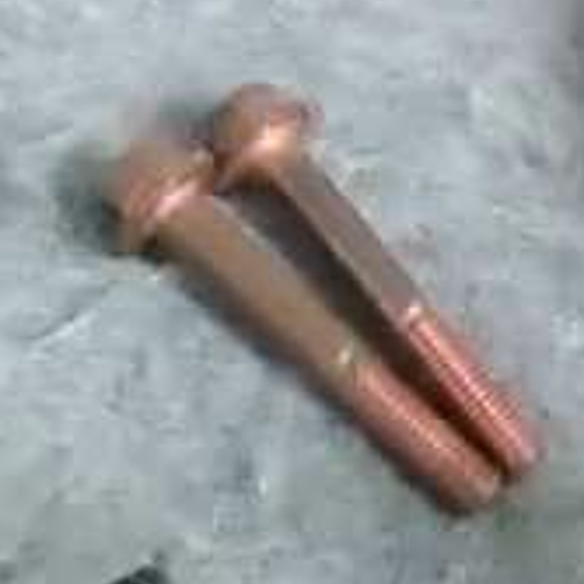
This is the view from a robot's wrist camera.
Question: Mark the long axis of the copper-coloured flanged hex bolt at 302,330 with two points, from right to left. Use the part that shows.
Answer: 487,502 and 118,157

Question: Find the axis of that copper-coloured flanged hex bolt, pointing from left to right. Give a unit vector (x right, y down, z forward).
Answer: x=0.72, y=0.67, z=-0.17

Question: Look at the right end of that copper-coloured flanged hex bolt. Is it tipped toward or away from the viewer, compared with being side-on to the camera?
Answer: Toward the viewer.

